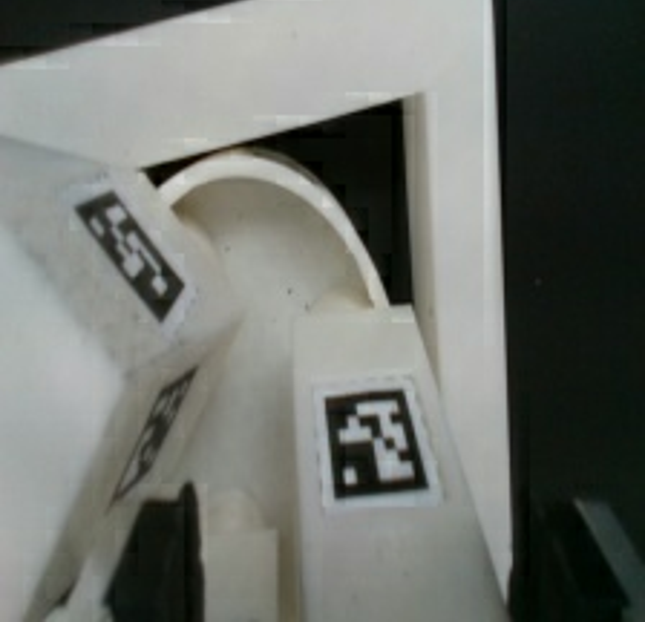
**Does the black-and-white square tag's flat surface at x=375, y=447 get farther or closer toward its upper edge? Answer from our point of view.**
farther

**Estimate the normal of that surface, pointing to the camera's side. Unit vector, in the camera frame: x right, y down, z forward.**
x=0.01, y=-0.87, z=-0.50

